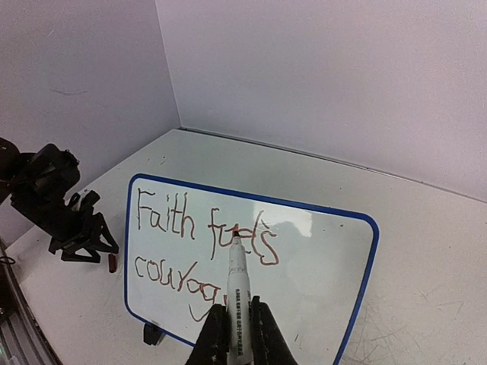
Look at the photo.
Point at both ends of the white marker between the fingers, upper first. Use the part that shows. (237, 230) and (240, 364)
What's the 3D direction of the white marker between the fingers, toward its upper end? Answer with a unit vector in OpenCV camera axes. [-0.03, -0.37, 0.93]
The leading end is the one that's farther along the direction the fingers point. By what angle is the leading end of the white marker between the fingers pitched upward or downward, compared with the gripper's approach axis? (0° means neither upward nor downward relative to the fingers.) 4° down
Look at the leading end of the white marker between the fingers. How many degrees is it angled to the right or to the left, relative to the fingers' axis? 1° left
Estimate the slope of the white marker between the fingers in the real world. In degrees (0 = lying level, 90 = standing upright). 14°
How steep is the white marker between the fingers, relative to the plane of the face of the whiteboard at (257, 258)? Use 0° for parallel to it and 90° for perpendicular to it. 62°
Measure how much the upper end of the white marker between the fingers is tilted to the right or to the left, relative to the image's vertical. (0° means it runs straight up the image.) 1° left
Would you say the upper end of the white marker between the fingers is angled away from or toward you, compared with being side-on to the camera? Away
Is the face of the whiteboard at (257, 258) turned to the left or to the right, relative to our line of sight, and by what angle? 19° left
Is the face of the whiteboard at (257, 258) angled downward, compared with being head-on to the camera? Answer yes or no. Yes
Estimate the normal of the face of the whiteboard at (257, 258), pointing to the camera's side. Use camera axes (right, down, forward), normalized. [-0.35, 0.07, -0.93]
